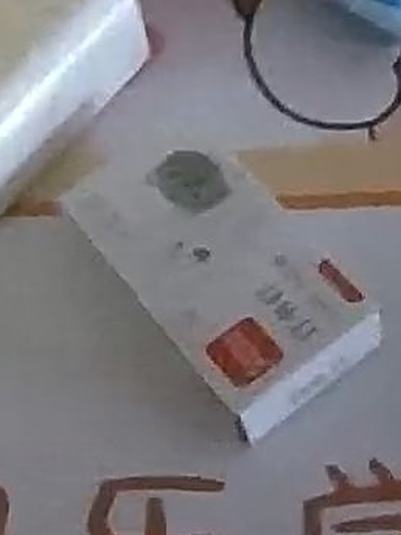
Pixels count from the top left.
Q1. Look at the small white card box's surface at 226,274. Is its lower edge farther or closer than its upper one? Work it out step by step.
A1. Normal (right, down, forward): x=-0.13, y=-0.46, z=-0.88
Result: closer

